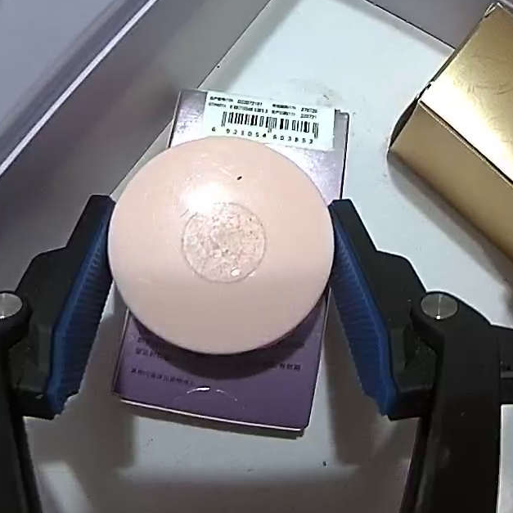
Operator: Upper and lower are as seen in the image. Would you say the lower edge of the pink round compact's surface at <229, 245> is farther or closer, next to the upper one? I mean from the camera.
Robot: Closer
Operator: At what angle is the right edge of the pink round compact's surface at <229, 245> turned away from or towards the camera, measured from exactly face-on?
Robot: Away by 2°
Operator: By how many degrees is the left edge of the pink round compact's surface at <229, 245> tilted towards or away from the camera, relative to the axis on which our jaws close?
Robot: 0°
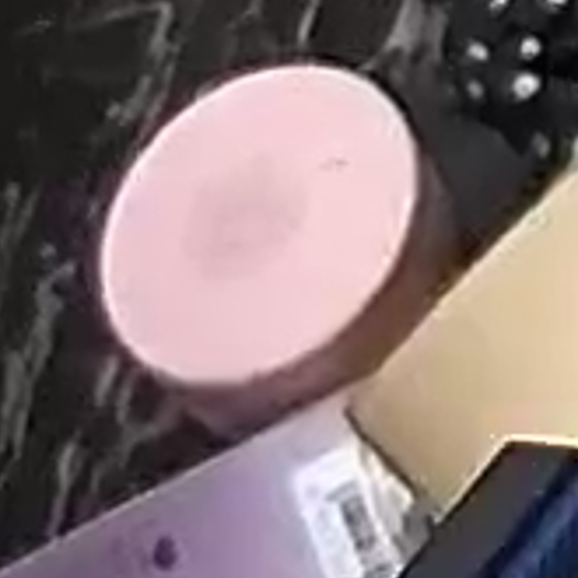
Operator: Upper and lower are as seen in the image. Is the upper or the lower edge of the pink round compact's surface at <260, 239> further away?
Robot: Upper
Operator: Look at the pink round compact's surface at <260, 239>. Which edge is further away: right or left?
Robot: Left
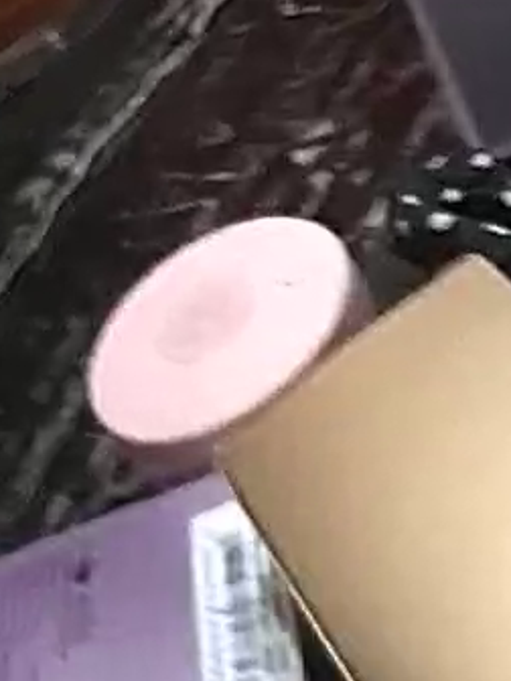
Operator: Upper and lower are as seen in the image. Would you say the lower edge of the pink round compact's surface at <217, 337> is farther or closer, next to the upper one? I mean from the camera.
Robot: Closer
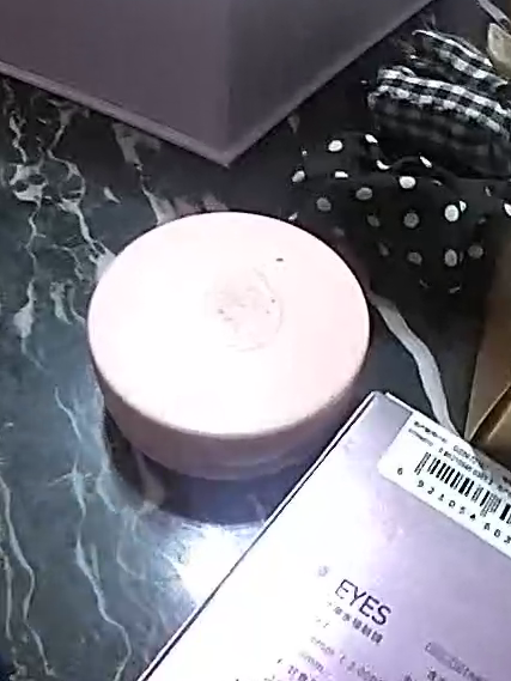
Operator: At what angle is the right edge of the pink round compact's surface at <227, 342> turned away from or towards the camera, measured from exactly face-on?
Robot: Away by 1°
